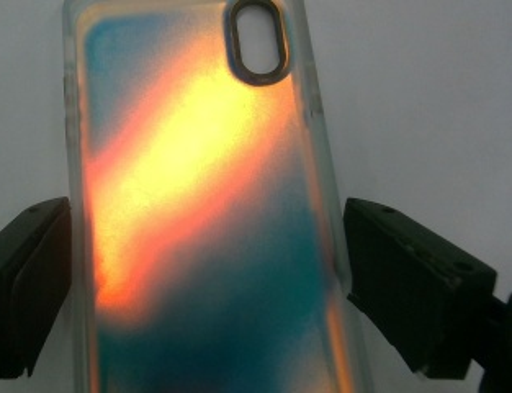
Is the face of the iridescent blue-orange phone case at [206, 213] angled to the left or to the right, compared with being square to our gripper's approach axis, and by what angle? 1° to the right
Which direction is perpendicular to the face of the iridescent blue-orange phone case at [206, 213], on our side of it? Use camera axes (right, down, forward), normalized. (0.24, -0.18, -0.96)
